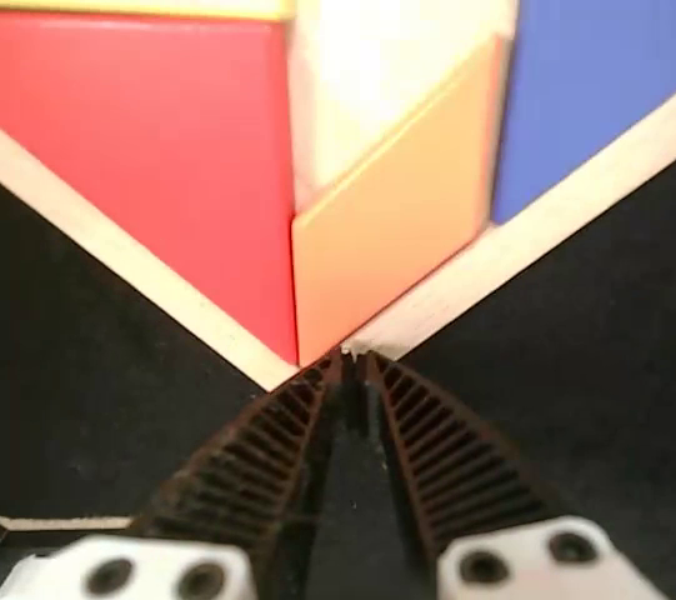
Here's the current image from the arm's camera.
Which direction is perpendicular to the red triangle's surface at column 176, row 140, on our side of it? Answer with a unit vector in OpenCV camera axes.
(-0.11, 0.53, -0.84)

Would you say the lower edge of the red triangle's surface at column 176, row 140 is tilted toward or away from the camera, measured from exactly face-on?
Away.

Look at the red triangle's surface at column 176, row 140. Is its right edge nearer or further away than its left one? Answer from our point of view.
Nearer.

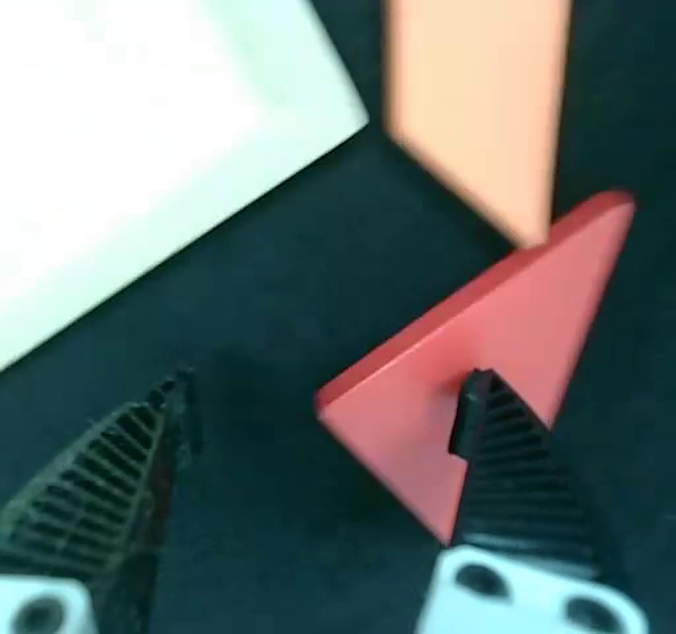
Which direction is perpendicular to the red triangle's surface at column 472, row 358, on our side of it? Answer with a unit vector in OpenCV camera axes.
(0.19, 0.45, -0.87)

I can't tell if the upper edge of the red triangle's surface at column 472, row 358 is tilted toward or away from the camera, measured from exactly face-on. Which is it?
Toward.

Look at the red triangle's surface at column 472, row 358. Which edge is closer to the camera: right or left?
Left.

